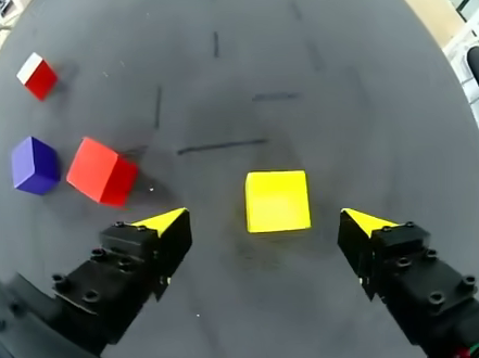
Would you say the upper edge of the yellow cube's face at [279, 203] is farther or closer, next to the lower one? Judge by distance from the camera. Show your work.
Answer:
Normal (right, down, forward): (-0.01, -0.27, -0.96)
Result: farther
